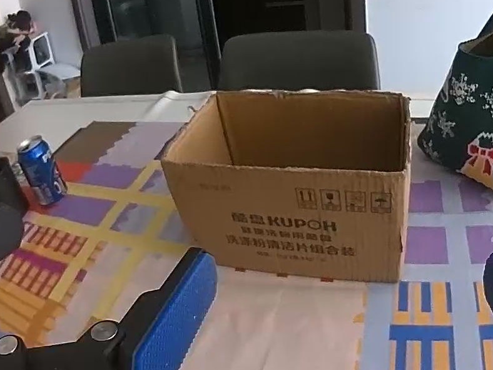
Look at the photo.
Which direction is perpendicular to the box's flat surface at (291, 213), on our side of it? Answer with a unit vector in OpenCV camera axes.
(-0.34, 0.64, -0.69)
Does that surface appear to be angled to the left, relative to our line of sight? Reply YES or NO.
YES
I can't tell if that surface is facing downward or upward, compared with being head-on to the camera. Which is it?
Downward.
